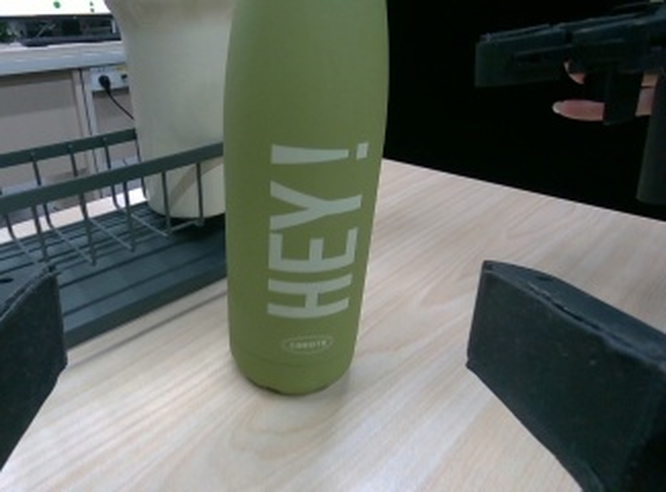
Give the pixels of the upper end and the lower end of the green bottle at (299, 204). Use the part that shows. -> (314, 0) and (284, 392)
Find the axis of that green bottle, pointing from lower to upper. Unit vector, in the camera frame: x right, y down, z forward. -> x=0.10, y=-0.89, z=-0.45
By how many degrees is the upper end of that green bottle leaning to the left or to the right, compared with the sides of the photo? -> 4° right
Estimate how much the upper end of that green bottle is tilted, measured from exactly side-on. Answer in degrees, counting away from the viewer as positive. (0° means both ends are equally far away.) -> -26
